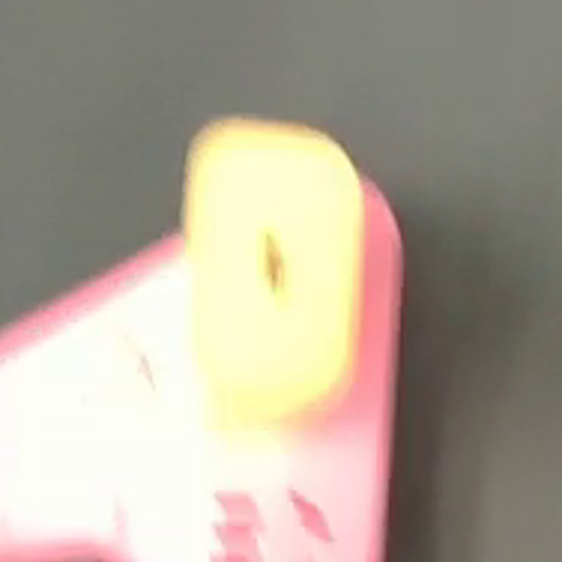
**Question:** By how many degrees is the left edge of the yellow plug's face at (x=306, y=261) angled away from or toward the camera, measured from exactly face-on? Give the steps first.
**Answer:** Normal (right, down, forward): (-0.03, -0.22, -0.98)
Result: 0°

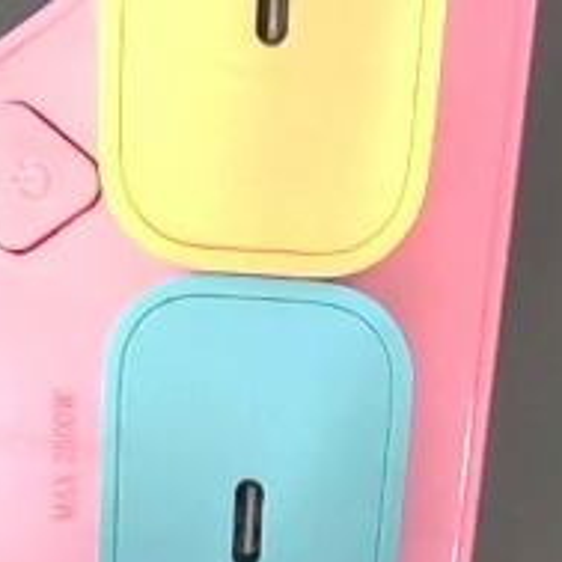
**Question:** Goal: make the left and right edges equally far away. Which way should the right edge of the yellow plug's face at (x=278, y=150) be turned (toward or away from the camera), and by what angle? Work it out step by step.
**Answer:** Normal (right, down, forward): (0.00, -0.06, -1.00)
Result: 0°

